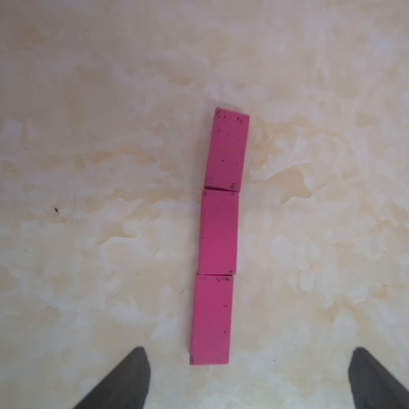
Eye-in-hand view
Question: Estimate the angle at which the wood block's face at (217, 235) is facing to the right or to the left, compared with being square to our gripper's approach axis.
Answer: 16 degrees right

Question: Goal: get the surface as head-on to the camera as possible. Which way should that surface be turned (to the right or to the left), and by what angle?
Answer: turn it 6 degrees left

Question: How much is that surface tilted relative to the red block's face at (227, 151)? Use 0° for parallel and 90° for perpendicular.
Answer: 2 degrees

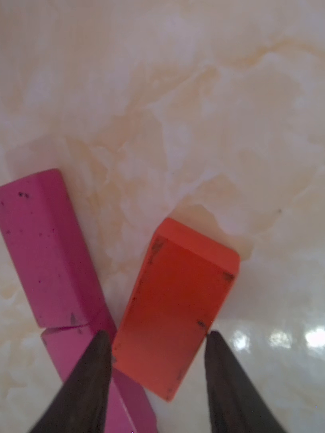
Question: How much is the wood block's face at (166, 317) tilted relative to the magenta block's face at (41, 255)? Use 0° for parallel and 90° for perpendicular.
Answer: 2 degrees

